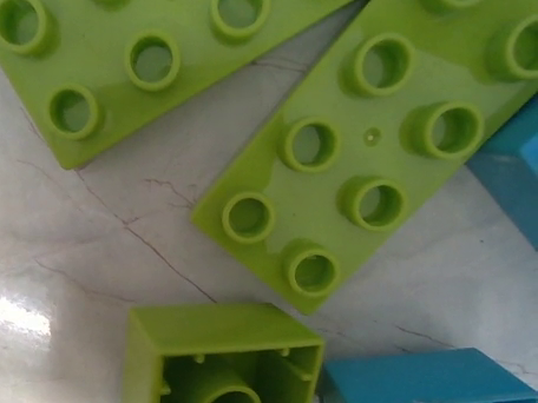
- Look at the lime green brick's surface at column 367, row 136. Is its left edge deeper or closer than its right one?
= Closer
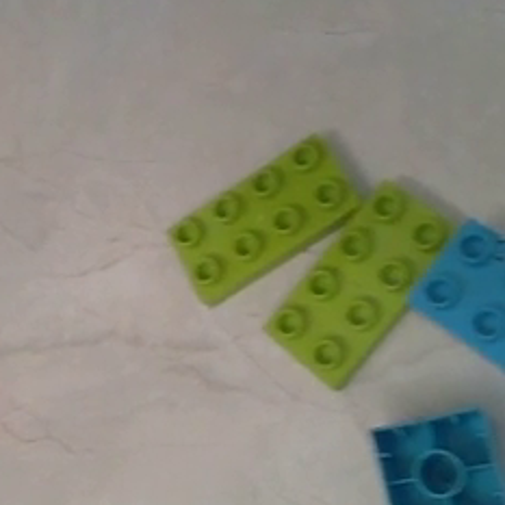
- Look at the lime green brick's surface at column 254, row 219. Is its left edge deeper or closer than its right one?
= Deeper
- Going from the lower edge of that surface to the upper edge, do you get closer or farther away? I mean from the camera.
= Farther away
